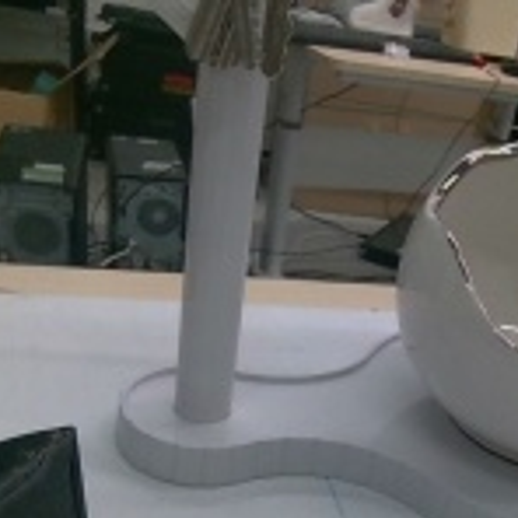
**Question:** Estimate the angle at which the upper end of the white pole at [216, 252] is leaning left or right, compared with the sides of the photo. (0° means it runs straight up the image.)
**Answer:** 4° right.

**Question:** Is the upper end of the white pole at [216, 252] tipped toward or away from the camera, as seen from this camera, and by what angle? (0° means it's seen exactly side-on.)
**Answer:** 21° toward the camera.

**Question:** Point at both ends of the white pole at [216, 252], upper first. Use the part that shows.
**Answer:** [229, 67] and [204, 422]

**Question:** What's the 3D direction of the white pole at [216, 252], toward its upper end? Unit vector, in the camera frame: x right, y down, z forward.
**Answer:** (0.11, -0.93, -0.35)

